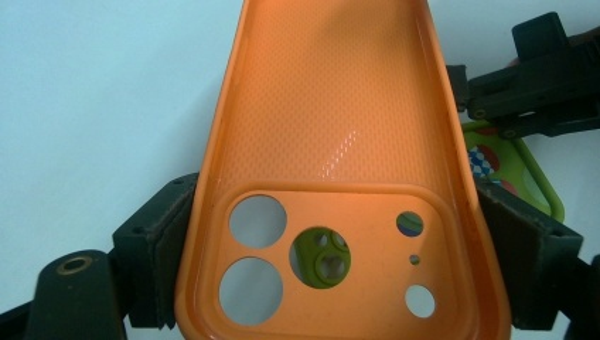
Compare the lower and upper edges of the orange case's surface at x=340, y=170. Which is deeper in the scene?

Upper

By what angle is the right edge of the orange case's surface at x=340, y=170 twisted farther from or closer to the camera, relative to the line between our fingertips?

0 deg

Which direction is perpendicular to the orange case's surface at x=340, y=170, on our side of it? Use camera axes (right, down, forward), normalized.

x=0.00, y=-0.43, z=-0.90

